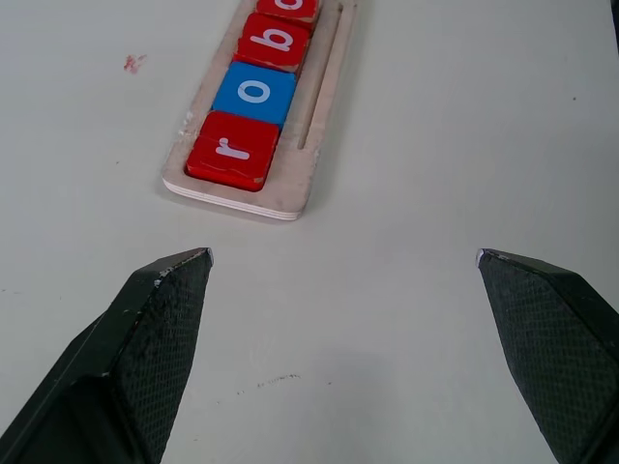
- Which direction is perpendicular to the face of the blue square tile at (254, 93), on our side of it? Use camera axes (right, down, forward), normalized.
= [0.12, -0.43, -0.89]
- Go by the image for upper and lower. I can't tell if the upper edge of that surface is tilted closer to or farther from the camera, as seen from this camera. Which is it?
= farther
